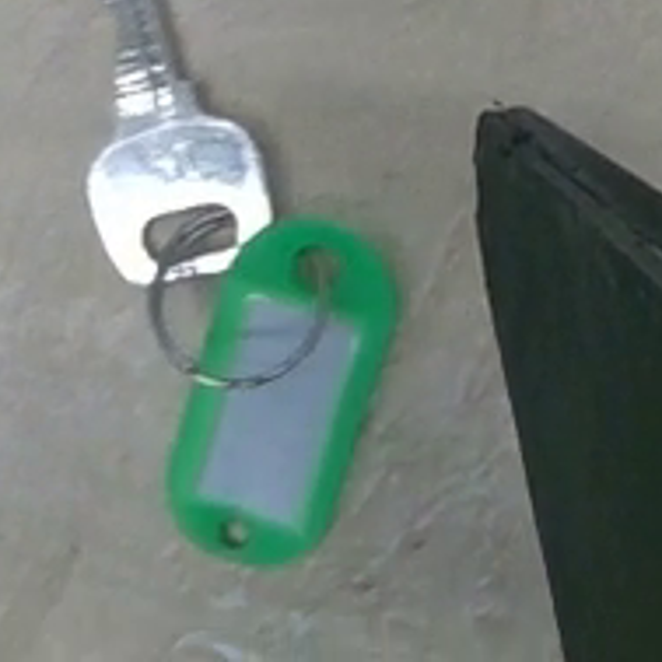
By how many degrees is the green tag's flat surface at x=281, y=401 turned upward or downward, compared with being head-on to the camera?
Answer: Down by 25°
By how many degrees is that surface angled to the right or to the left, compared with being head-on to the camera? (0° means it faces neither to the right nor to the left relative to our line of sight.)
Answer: Left by 10°
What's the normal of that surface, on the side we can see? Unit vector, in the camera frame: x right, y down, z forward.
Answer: [-0.12, 0.38, -0.92]
